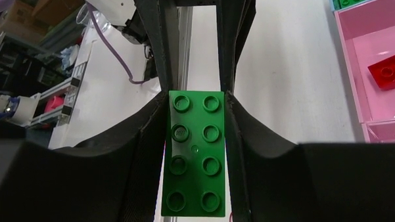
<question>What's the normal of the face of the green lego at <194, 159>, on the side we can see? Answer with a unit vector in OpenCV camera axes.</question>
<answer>[-0.03, -0.20, -0.98]</answer>
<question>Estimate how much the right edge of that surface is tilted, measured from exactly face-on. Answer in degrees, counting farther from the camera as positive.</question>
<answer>-2</answer>
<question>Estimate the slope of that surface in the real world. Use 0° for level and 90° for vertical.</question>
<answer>40°</answer>
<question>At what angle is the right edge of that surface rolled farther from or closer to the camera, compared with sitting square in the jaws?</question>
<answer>1° farther</answer>
